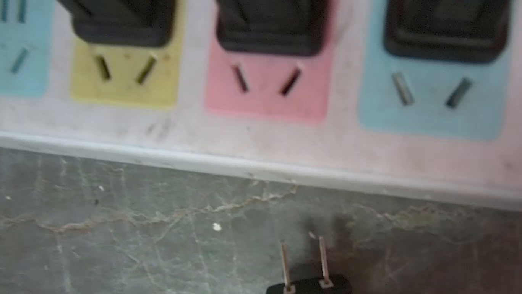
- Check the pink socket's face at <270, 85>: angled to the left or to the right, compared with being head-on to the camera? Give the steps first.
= Normal (right, down, forward): (-0.34, -0.20, -0.92)
Result: to the left
